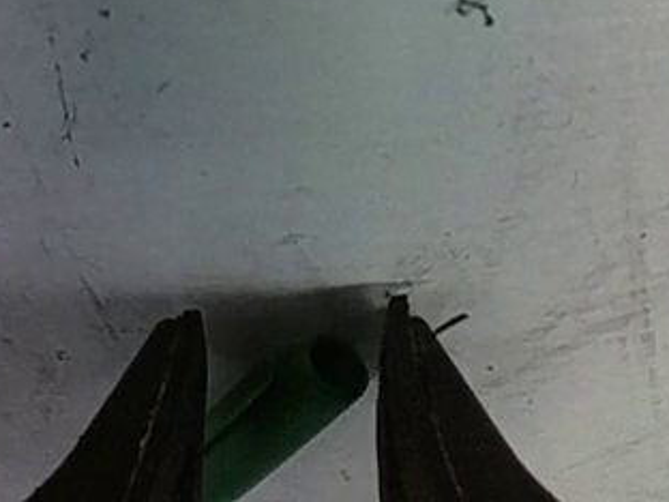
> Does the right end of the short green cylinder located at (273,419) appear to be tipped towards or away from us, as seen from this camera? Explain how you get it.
Ends: right (351,345); left (193,491)
Axis, left to right (right, down, forward): x=0.65, y=-0.72, z=-0.25
Result: Towards
